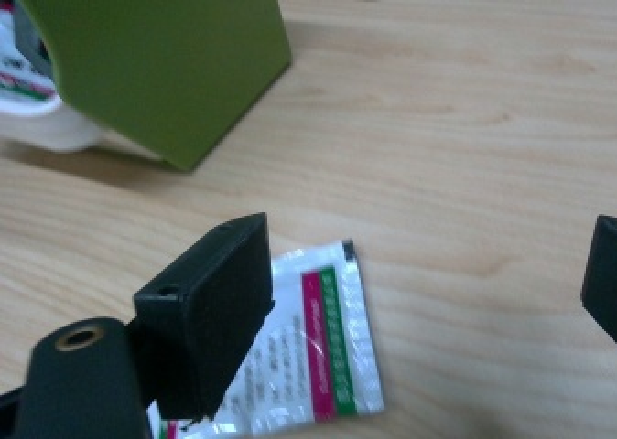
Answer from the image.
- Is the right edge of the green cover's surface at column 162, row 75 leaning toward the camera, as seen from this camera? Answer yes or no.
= no
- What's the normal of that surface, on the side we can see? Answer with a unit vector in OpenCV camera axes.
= (0.86, 0.22, -0.45)
